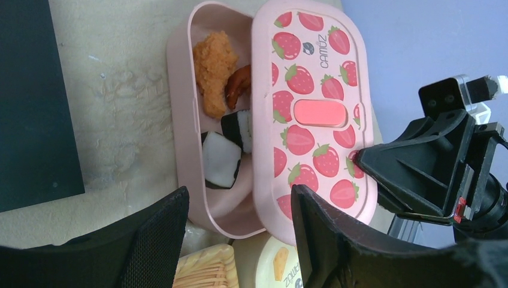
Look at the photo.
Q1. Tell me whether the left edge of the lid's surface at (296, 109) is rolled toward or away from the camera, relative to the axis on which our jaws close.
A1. toward the camera

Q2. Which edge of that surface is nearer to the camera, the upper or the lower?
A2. the lower edge

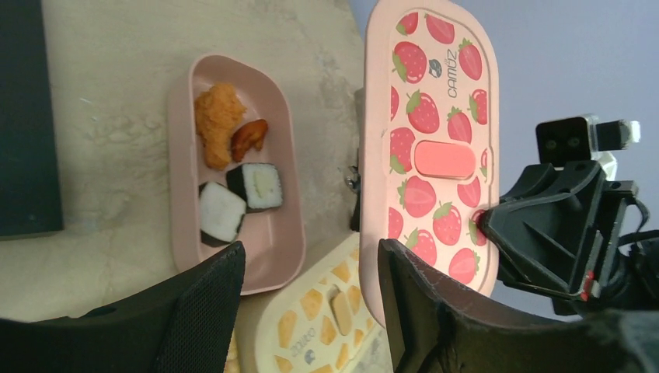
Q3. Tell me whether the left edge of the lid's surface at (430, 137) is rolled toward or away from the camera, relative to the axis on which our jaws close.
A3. toward the camera

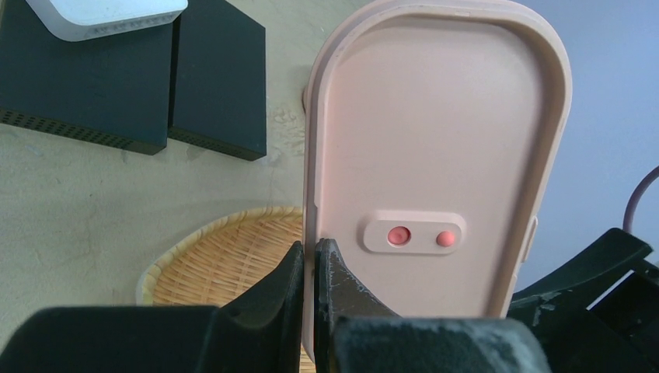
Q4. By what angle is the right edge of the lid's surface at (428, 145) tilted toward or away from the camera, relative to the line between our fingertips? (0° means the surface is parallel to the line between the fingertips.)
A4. away from the camera by 4 degrees

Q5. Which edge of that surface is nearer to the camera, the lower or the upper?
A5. the upper edge

